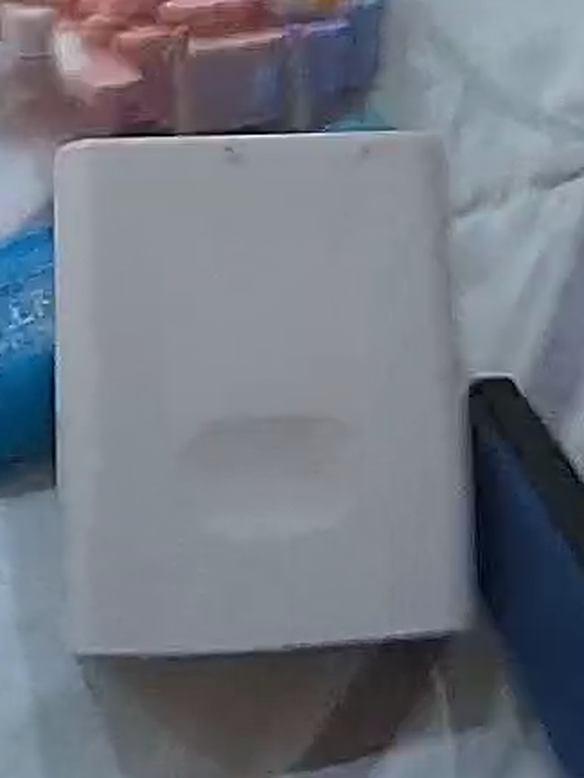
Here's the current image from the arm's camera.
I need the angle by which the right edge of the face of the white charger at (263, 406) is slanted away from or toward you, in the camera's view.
5° away.
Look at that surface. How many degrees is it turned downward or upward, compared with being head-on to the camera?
6° up.
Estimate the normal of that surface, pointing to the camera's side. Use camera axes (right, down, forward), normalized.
x=0.11, y=-0.13, z=-0.99
